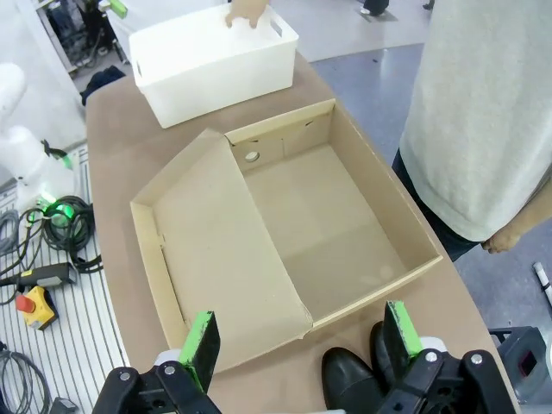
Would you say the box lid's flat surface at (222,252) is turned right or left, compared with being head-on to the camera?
Left.

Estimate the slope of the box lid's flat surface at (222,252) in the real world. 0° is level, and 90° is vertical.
35°.

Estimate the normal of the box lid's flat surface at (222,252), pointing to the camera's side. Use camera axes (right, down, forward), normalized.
[-0.55, -0.17, -0.82]

